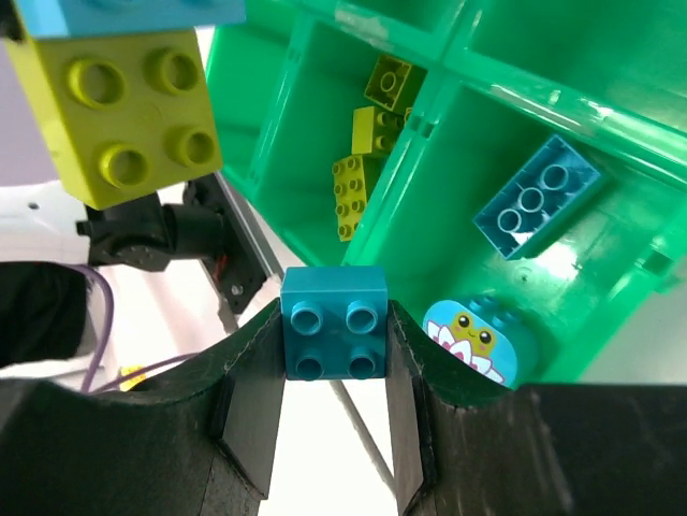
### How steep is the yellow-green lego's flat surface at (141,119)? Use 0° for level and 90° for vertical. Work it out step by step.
Normal (right, down, forward): x=0.64, y=0.39, z=-0.66
Up: x=-0.73, y=0.03, z=-0.69
Result: 90 degrees

